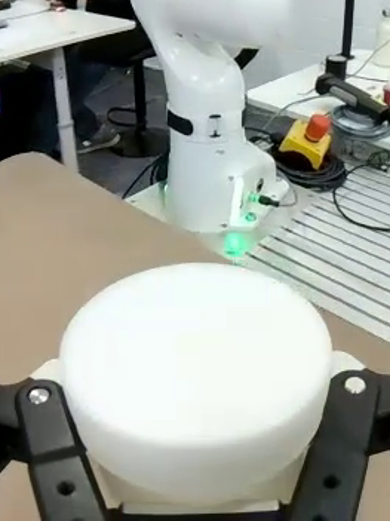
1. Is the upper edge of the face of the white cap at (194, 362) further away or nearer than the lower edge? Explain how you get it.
Normal (right, down, forward): [-0.10, -0.83, -0.55]
Result: further away
